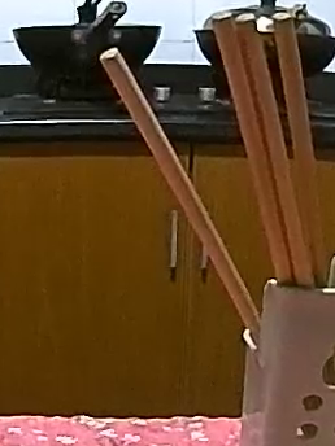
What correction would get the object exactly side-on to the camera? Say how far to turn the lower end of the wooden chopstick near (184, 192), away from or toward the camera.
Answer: turn it 31° toward the camera
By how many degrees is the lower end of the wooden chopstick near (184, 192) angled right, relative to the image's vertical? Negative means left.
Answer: 28
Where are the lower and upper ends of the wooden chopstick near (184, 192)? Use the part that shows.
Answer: (260, 335) and (106, 51)
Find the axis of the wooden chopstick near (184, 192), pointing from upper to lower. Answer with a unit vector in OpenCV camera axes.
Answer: x=0.42, y=0.75, z=0.51
